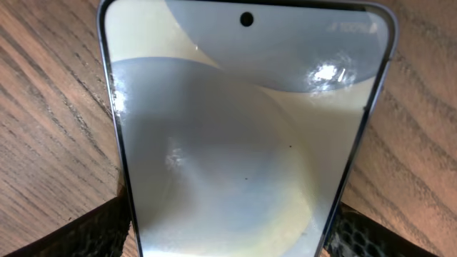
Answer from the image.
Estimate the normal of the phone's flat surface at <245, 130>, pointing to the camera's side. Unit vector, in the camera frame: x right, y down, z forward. [-0.02, 0.42, -0.91]
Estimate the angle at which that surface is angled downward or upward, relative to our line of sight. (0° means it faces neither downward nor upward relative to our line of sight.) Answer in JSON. {"direction": "down", "degrees": 25}
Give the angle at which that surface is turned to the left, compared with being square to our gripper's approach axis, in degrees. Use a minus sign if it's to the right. 1
